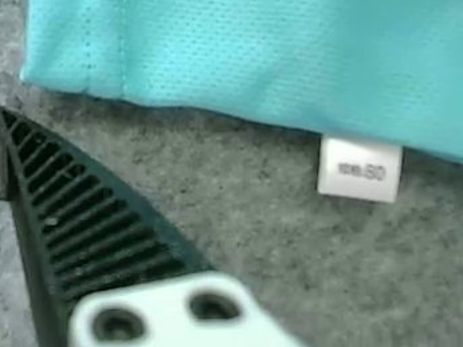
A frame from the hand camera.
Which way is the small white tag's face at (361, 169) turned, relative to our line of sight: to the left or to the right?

Right.

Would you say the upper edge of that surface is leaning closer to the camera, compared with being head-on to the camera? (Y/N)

Y

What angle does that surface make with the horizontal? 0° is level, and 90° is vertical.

12 deg.

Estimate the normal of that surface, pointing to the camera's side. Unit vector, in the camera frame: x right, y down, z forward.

x=0.13, y=0.47, z=-0.87

